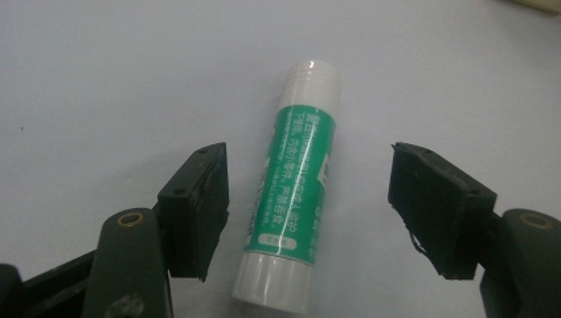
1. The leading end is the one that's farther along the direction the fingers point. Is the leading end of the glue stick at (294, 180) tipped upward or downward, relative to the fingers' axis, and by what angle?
Up by 47°.
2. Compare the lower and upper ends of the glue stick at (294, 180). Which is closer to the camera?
Lower.
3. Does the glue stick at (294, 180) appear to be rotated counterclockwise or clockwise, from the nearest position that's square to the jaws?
CW.
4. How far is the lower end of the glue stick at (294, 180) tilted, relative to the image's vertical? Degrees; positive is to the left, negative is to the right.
11
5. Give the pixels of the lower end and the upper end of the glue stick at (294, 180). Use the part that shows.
(269, 307) and (317, 60)
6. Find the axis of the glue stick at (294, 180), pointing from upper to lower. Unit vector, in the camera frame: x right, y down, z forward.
(-0.20, 0.89, -0.41)
